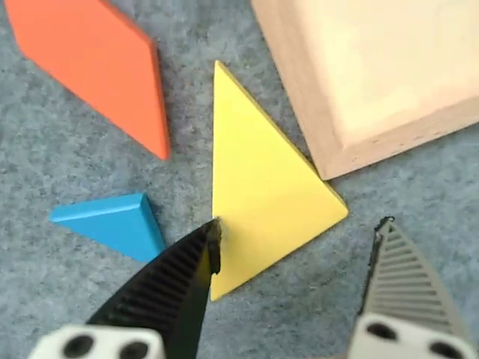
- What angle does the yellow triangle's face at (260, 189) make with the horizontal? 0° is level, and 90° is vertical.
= 3 degrees
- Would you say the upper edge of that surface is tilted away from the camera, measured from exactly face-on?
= nope
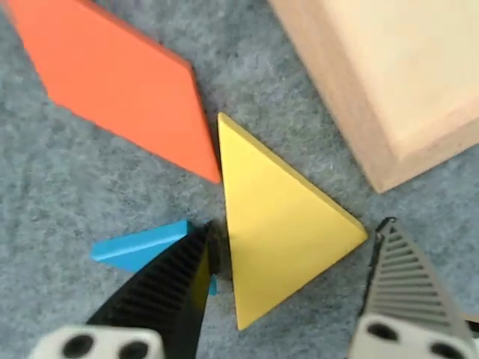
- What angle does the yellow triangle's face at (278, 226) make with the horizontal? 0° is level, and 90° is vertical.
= 1 degree
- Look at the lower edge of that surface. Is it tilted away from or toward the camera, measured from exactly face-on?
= away from the camera
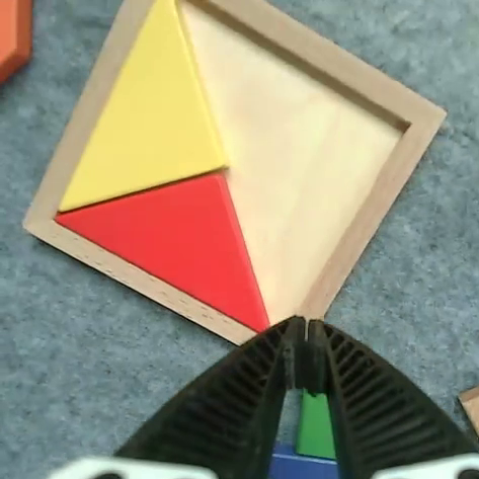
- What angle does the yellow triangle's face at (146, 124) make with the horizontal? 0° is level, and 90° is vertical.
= 1 degree
